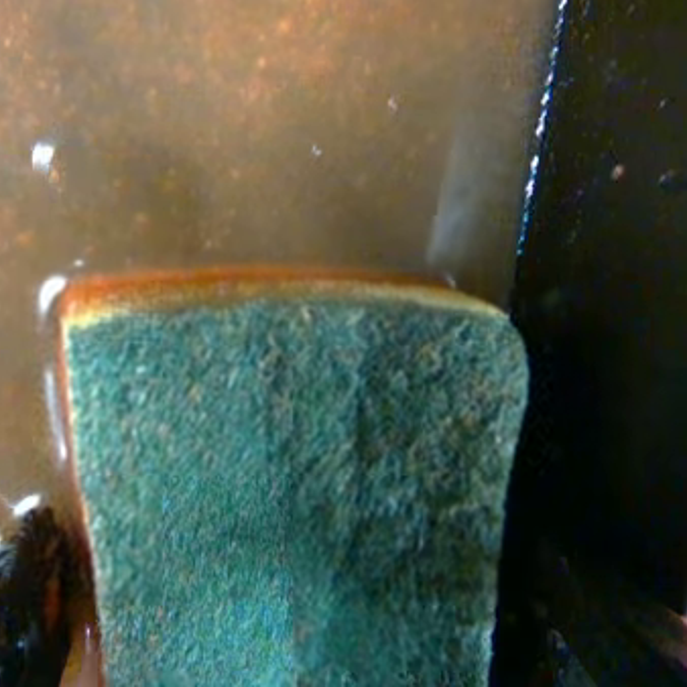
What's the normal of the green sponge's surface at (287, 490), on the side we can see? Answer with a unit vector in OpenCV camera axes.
[0.16, 0.19, -0.97]

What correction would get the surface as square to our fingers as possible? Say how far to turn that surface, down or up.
Turn it 17 degrees down.

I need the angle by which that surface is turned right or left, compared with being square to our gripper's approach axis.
5 degrees right.

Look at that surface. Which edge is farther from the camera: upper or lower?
Lower.

